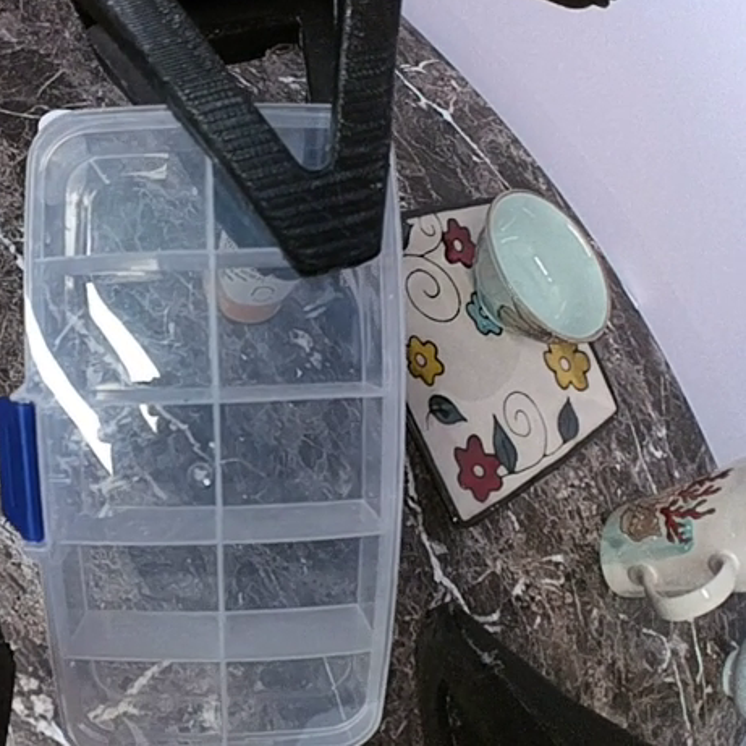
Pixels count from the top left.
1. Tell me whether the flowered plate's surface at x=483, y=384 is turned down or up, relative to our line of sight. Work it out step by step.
Normal (right, down, forward): [0.47, -0.37, -0.80]
Result: Up.
